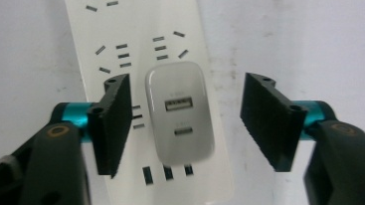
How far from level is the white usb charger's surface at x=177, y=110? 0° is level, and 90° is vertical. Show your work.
Normal (right, down, forward): x=0.06, y=-0.04, z=-1.00
Up: x=0.10, y=0.00, z=-1.00
Result: 3°
